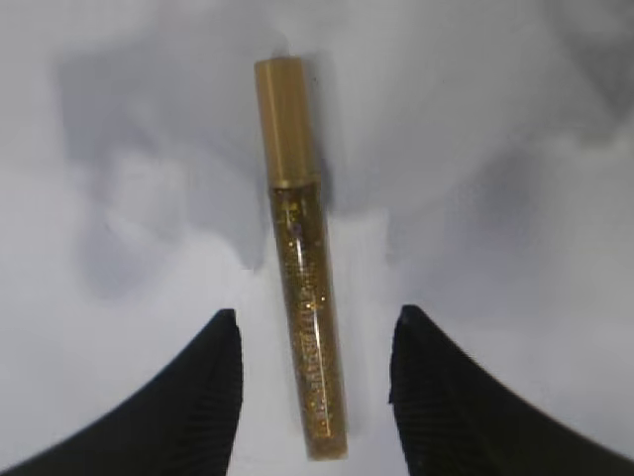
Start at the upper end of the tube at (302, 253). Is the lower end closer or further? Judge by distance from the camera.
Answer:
Further.
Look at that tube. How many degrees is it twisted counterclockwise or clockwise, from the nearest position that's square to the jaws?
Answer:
Counterclockwise by 7°.
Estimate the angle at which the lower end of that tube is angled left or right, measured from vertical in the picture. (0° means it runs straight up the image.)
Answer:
Right by 8°.
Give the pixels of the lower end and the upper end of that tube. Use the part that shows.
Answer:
(331, 459) and (274, 58)
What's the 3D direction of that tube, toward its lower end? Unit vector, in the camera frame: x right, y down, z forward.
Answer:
(0.12, 0.93, 0.34)
